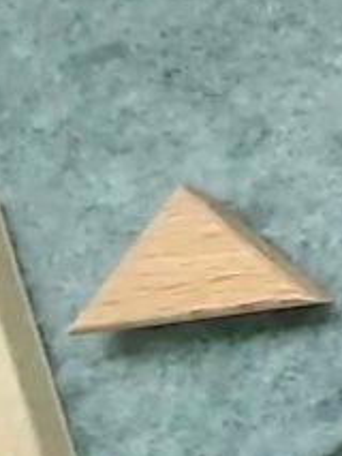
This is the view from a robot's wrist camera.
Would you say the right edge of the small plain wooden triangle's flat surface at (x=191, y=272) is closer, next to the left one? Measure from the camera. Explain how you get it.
Normal (right, down, forward): [-0.54, -0.08, -0.84]
Result: Yep
